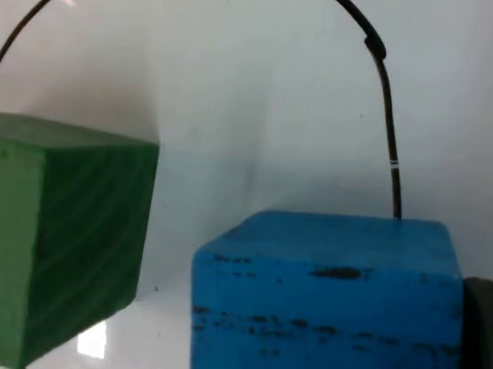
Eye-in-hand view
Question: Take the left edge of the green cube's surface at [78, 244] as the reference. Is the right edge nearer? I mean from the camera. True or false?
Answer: false

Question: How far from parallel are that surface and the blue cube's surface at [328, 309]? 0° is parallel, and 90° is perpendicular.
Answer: 88°

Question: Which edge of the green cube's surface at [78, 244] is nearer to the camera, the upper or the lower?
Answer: upper

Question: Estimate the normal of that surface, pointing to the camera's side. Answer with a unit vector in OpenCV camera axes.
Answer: (0.93, 0.18, -0.31)

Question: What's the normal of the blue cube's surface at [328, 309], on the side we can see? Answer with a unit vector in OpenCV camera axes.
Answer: (-0.29, 0.06, -0.96)

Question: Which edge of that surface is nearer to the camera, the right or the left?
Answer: right

